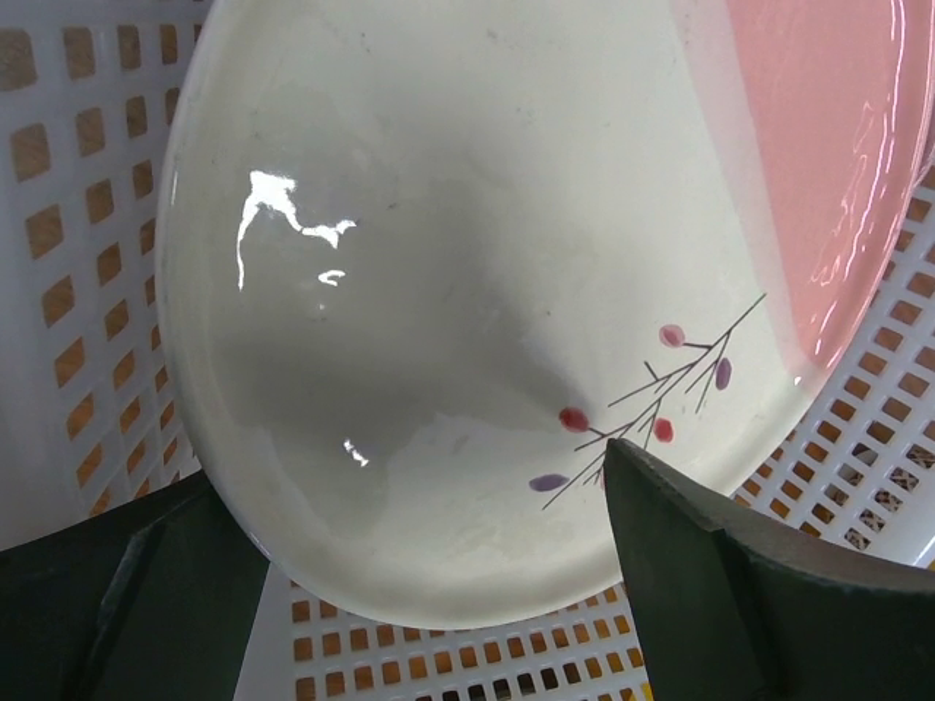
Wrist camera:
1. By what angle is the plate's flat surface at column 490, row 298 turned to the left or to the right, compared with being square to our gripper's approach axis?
right by 28°
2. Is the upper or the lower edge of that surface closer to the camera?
upper
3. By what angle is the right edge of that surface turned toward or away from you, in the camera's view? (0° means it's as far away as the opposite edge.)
away by 30°
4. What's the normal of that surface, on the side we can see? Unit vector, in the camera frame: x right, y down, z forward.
(0.44, 0.37, -0.82)
